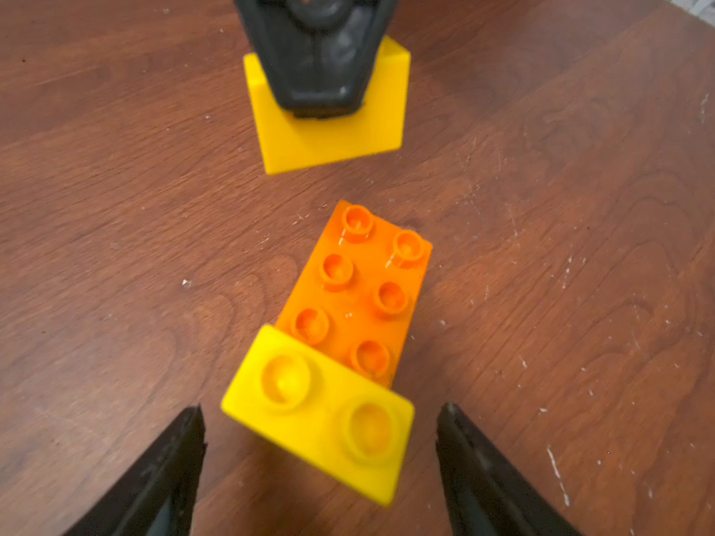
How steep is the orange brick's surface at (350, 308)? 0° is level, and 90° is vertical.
3°.

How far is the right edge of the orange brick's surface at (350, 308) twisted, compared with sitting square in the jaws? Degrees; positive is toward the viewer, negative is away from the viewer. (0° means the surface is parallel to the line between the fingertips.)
-6

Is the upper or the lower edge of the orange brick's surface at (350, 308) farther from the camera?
Upper.

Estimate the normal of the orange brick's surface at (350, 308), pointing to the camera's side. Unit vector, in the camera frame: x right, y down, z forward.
(0.20, -0.39, -0.90)

